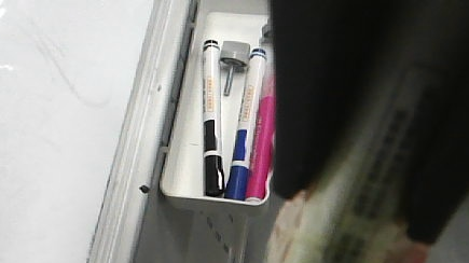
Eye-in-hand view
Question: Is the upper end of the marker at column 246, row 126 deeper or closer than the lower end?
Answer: deeper

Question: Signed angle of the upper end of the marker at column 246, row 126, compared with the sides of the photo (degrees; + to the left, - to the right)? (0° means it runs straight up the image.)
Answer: -9

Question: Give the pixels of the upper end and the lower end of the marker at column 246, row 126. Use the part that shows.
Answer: column 258, row 48 and column 234, row 199

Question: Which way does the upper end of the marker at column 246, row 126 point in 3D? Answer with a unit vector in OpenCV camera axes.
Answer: [0.15, -0.84, 0.52]

